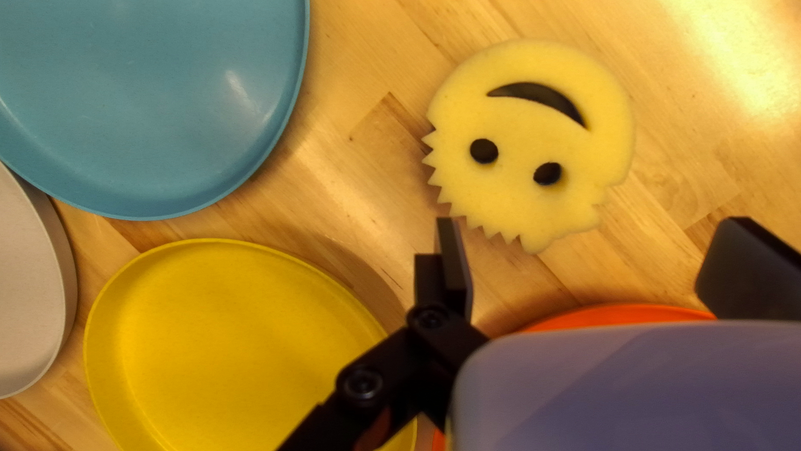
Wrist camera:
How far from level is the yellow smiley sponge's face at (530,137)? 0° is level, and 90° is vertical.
2°
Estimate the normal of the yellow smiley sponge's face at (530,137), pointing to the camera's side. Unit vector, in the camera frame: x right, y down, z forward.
x=-0.18, y=0.28, z=-0.94
